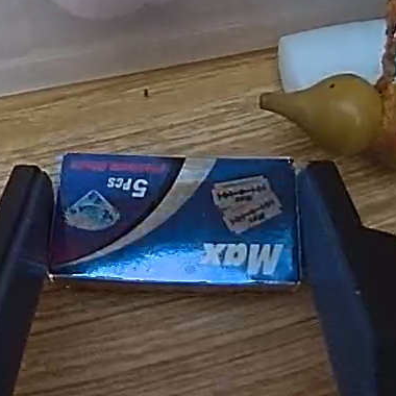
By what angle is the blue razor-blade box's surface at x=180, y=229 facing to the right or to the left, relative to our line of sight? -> 0 degrees.
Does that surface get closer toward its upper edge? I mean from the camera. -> No.
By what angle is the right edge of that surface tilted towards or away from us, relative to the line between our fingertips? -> 1 degree towards.
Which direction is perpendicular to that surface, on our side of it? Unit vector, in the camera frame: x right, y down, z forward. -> [0.02, -0.31, -0.95]
